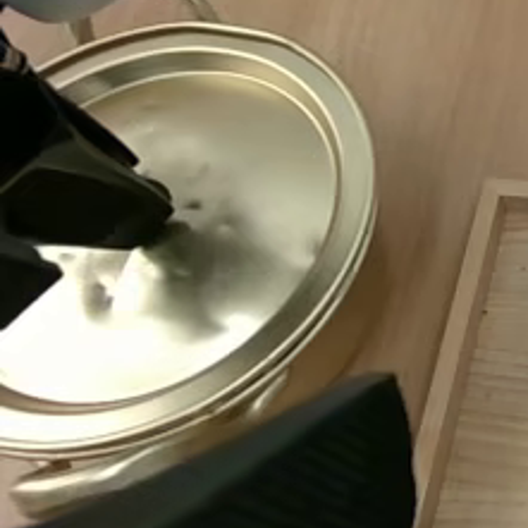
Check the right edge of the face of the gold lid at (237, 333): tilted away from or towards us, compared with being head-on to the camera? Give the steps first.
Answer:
Normal (right, down, forward): (-0.42, -0.42, -0.81)
Result: towards
